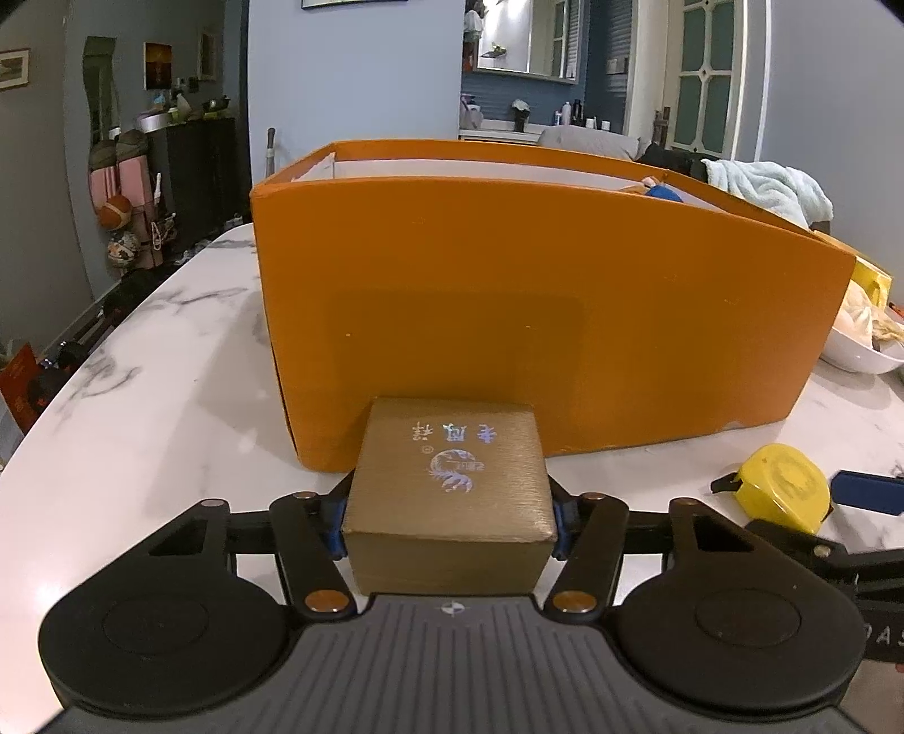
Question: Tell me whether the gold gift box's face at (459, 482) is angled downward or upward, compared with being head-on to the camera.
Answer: upward

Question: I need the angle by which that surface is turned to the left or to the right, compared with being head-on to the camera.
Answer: 3° to the right

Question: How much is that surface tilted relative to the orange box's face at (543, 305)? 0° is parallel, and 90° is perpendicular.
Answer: 90°

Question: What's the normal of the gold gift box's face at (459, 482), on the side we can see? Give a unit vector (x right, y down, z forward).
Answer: x=0.02, y=-0.82, z=-0.57

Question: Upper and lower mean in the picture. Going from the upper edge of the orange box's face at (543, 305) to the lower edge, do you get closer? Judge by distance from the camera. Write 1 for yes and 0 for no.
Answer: 0

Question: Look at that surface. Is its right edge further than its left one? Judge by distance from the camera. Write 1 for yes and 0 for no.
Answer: 1

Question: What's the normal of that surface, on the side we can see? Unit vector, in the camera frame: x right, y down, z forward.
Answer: x=0.15, y=0.57, z=-0.81

